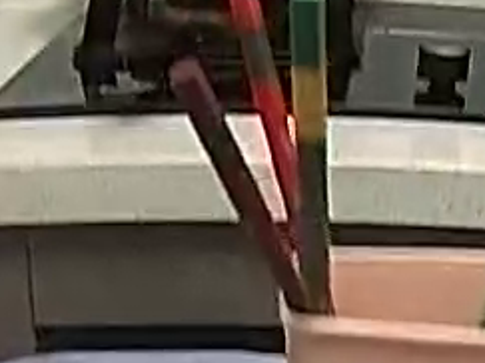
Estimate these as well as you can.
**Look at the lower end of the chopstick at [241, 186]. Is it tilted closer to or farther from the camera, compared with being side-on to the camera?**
farther

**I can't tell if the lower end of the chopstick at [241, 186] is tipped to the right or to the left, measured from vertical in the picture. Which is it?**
right

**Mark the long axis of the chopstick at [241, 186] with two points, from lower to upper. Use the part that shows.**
[306, 311] and [177, 61]

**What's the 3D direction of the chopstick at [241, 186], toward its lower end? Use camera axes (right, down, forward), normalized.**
x=0.42, y=0.81, z=0.42

